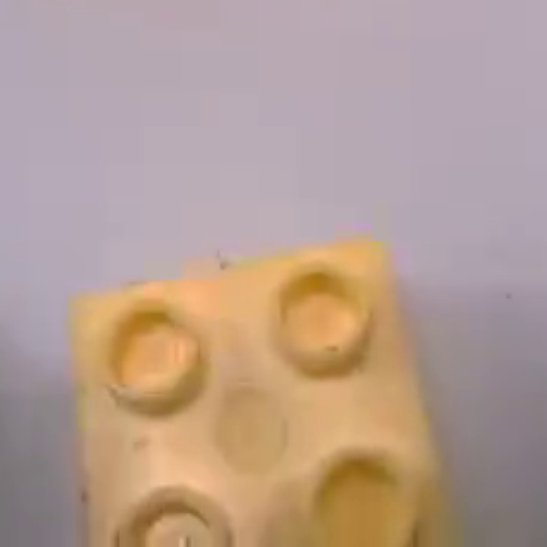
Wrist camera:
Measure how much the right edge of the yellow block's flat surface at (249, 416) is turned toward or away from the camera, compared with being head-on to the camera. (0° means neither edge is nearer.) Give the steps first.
Normal (right, down, forward): [-0.07, -0.20, -0.98]
Result: Toward the camera by 6 degrees
